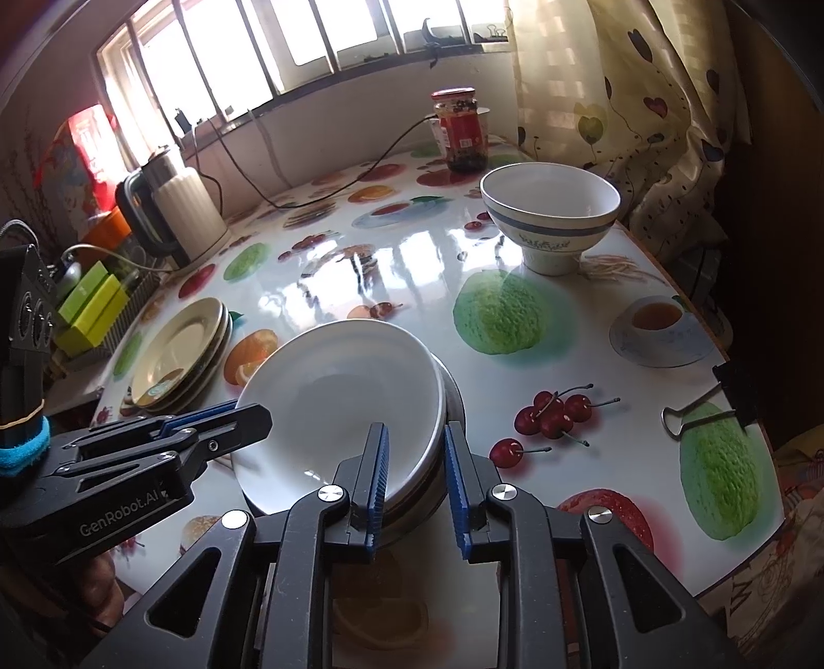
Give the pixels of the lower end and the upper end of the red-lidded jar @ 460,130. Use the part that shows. 468,172 and 451,88
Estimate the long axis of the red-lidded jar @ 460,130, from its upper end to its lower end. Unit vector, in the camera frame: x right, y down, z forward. (0.23, 0.67, 0.71)
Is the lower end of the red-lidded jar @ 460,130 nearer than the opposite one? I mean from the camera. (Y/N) N
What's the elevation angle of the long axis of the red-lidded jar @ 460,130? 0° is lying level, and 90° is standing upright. 89°
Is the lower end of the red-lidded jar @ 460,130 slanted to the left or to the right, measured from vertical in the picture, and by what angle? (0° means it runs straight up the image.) right by 12°
